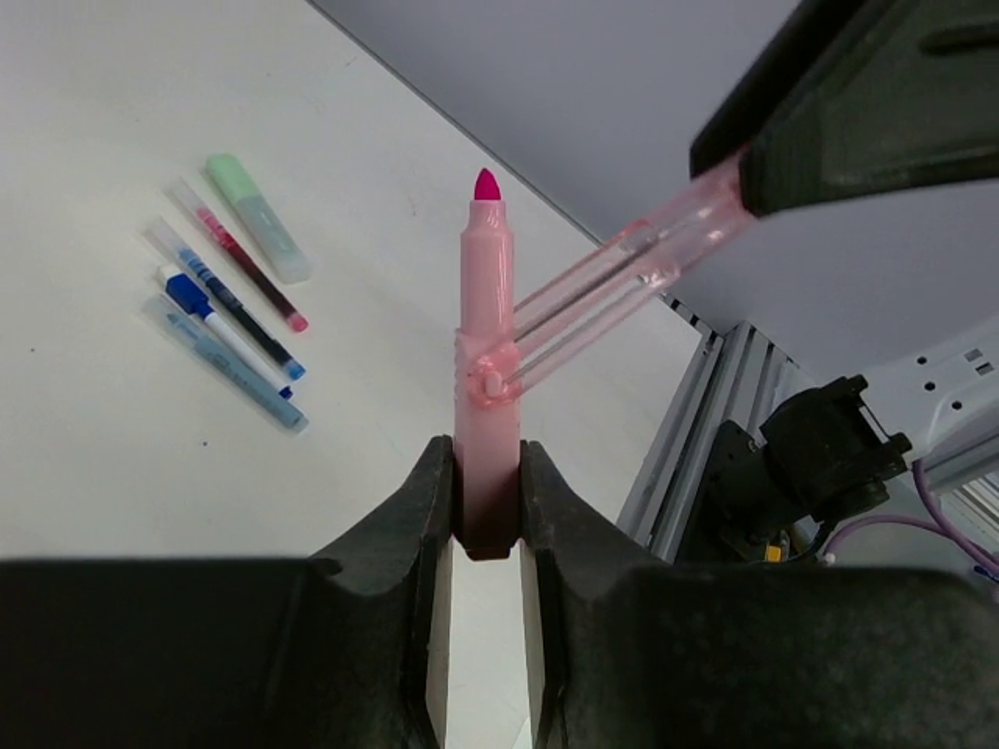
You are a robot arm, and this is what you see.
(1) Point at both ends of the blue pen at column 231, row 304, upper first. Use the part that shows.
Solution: column 154, row 222 and column 300, row 378
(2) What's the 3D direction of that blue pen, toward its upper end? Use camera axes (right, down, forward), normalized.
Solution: [-0.70, -0.71, 0.08]
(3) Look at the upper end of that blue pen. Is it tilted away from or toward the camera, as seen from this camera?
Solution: away from the camera
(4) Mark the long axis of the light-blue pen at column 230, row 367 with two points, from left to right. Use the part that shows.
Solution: column 149, row 301 and column 304, row 427
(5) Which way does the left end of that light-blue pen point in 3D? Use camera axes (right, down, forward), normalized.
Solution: [-0.78, -0.62, 0.04]
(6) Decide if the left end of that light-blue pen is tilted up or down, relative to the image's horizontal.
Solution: up
